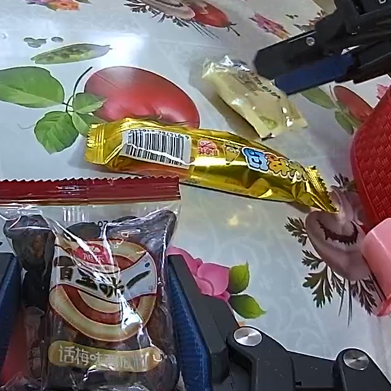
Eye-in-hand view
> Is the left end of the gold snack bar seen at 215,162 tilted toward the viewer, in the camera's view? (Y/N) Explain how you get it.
Ends: left 87,132; right 340,194
Axis, right to left (right, down, forward): x=-0.87, y=-0.17, z=-0.46
Result: Y
